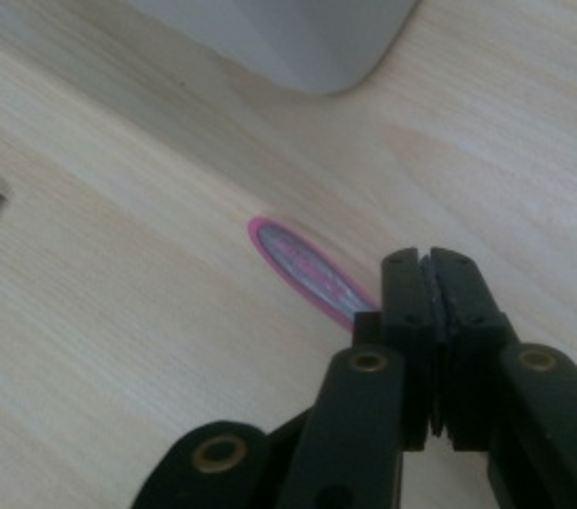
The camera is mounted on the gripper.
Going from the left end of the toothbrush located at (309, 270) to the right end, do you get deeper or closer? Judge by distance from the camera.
Closer
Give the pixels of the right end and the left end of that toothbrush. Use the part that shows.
(365, 319) and (252, 221)
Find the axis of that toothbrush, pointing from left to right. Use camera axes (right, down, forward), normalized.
[0.73, 0.65, -0.19]
